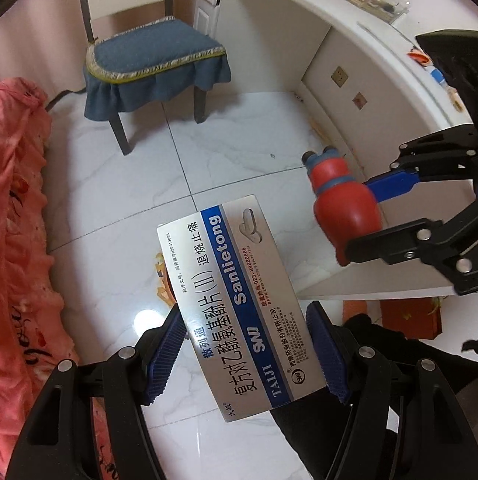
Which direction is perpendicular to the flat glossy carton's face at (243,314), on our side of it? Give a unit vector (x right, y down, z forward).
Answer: [0.02, -0.29, -0.96]
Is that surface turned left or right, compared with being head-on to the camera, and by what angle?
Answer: 3 degrees right
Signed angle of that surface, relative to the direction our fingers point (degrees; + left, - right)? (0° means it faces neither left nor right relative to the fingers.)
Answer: -2
